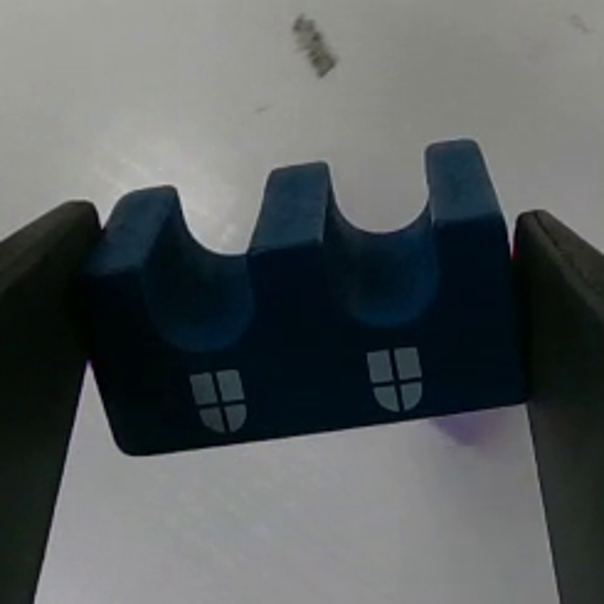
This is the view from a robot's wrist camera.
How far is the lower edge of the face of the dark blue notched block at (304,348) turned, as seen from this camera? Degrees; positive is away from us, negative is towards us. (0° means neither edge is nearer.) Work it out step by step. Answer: Normal (right, down, forward): [-0.10, 0.43, -0.90]
Result: 28
